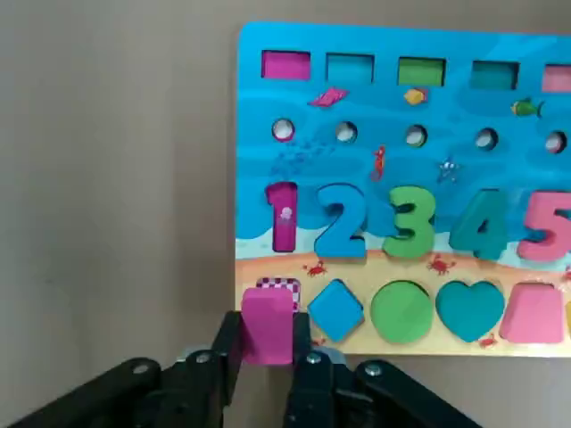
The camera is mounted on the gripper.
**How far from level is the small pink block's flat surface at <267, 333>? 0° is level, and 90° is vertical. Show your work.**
Normal (right, down, forward): (0.04, 0.09, -1.00)
Up: (0.02, 0.12, -0.99)
Result: 2°

